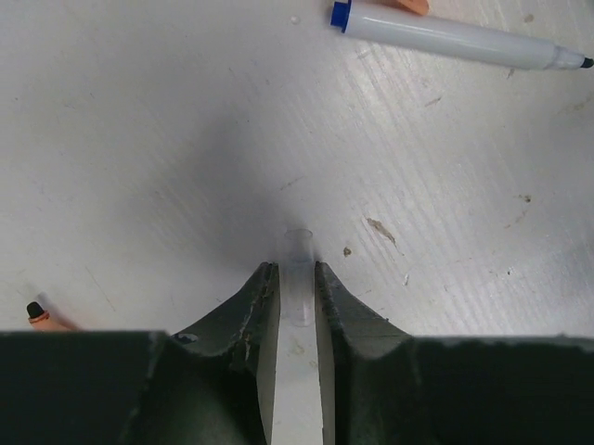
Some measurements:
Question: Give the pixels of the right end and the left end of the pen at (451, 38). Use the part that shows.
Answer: (593, 65) and (331, 15)

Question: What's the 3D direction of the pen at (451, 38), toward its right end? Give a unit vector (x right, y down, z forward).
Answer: (0.99, 0.14, 0.08)

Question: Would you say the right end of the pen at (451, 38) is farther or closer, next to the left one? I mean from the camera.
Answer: farther

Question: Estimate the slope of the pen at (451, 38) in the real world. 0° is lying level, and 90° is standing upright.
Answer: 2°

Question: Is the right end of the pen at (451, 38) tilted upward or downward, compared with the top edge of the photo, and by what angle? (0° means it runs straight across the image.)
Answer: downward by 11°

